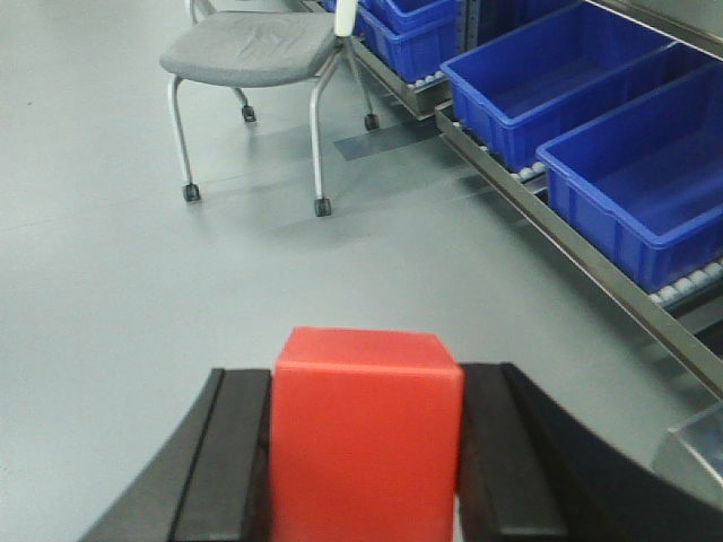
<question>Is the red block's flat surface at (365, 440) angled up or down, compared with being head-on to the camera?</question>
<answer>down</answer>
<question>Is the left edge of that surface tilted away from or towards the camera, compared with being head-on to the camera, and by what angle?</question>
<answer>towards by 2°</answer>
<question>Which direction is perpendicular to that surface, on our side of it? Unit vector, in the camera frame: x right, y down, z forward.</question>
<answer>[0.03, 0.27, -0.96]</answer>
